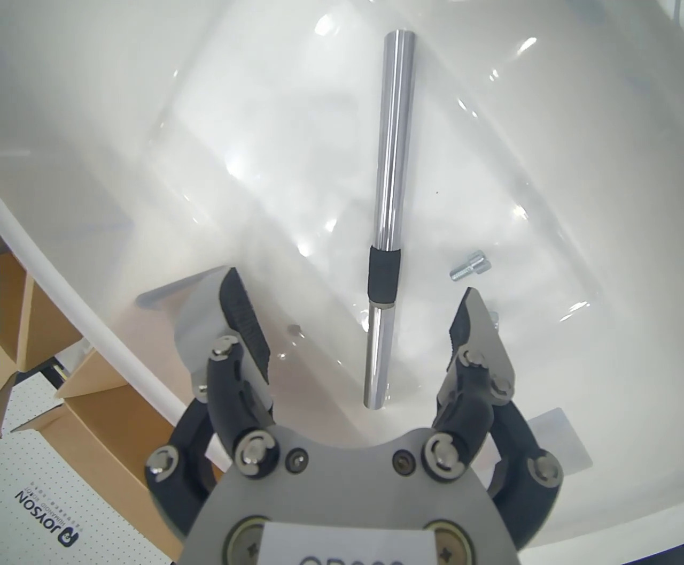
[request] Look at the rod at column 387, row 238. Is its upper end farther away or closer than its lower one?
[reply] closer
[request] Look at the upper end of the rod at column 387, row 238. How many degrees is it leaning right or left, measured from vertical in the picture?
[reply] 4 degrees right
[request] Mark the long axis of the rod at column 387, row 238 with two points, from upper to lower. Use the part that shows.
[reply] column 400, row 30 and column 374, row 409
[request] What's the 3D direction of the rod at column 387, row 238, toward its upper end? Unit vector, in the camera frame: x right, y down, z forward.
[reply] (0.01, -0.94, -0.34)
